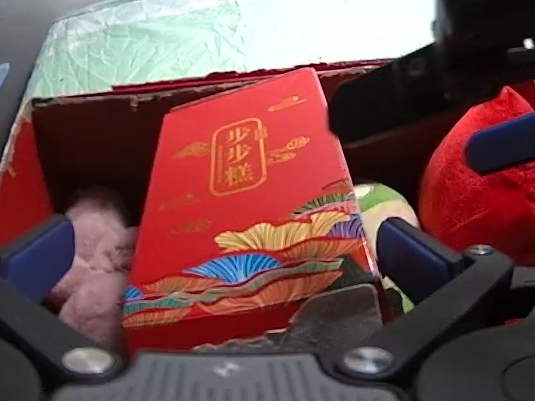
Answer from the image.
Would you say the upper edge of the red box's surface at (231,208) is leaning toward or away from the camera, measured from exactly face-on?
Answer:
away from the camera
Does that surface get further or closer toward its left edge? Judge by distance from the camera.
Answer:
further
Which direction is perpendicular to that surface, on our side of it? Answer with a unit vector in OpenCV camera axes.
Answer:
(-0.25, -0.66, -0.71)
